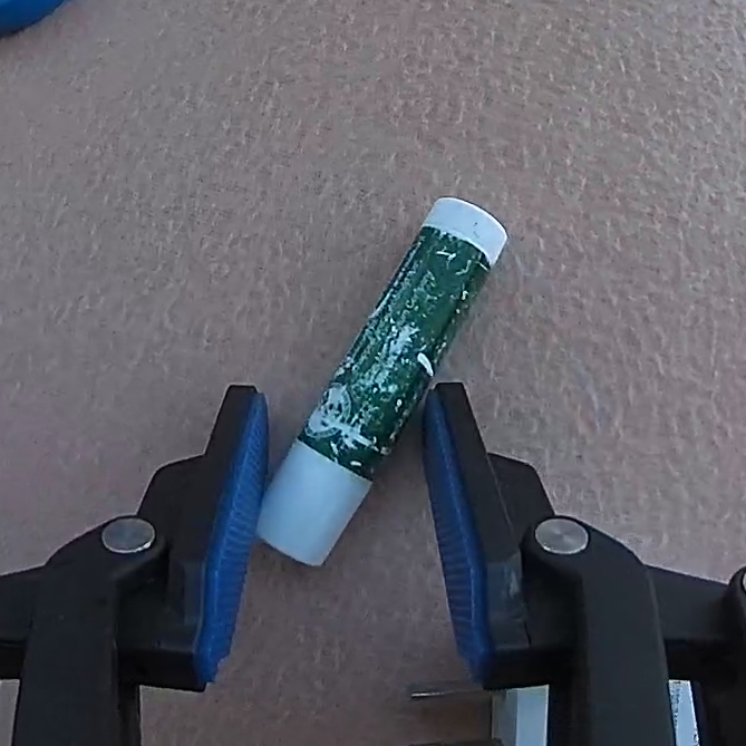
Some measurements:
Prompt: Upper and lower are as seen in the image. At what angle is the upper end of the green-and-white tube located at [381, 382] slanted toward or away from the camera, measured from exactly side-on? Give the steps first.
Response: Ends: upper [478, 206]; lower [280, 554]
Axis, lower to upper (right, down, forward): [0.49, -0.86, 0.11]
Result: away from the camera by 6°

